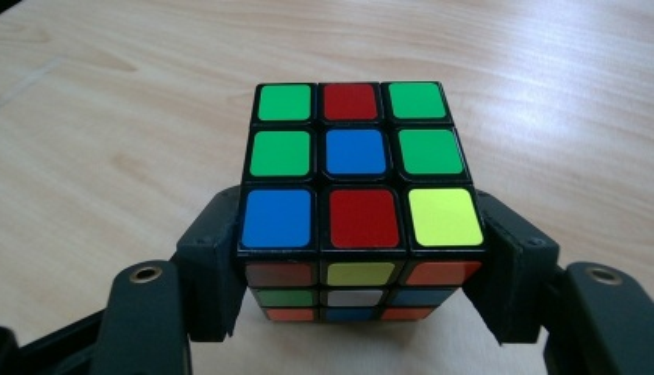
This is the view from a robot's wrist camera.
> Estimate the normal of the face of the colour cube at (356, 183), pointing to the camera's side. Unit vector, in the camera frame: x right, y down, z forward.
x=0.00, y=-0.52, z=-0.85
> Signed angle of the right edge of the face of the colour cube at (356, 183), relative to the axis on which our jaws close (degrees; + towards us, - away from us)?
1
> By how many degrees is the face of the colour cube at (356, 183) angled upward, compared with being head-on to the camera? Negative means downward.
32
